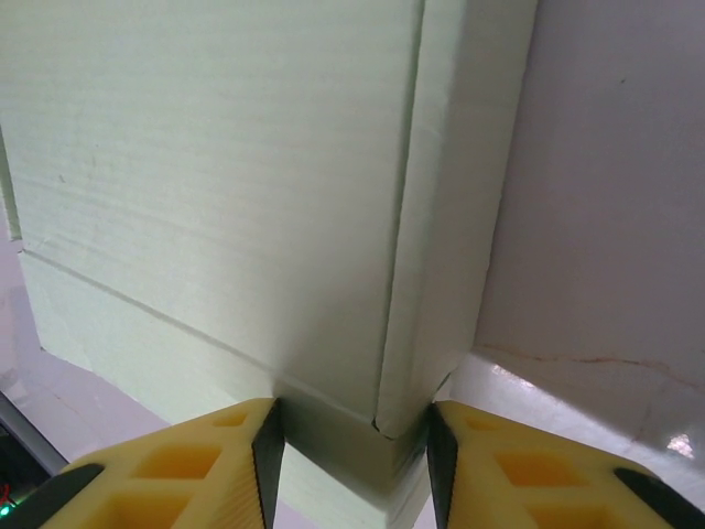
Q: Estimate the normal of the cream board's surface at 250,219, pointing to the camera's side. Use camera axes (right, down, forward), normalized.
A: [-0.54, 0.24, -0.81]
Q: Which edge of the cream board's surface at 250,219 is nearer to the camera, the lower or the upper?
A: upper
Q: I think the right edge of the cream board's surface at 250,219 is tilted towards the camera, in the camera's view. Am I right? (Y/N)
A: Y
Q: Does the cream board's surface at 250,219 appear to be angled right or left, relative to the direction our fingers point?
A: left
